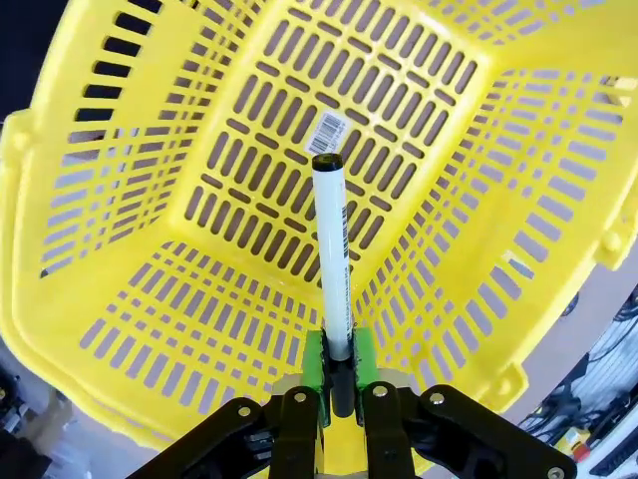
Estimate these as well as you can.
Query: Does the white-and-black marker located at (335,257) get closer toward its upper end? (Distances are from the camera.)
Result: Yes
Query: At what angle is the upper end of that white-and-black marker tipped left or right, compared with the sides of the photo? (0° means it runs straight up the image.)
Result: Left by 4°
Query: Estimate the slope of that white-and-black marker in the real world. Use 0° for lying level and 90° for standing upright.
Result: 10°
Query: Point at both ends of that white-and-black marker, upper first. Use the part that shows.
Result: (327,153) and (342,360)
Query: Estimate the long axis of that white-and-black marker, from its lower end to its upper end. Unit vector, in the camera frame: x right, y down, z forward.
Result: [-0.09, -0.85, -0.51]
